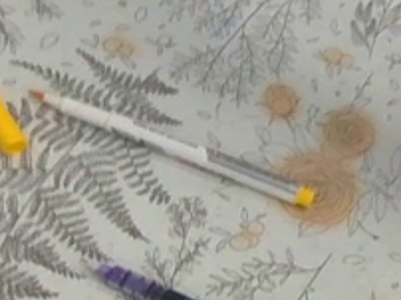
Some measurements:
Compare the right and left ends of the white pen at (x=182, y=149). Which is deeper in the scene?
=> left
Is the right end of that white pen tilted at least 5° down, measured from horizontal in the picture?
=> yes
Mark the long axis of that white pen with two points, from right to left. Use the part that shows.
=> (x=313, y=199) and (x=30, y=92)
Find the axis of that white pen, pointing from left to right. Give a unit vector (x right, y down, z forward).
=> [0.91, 0.37, -0.17]
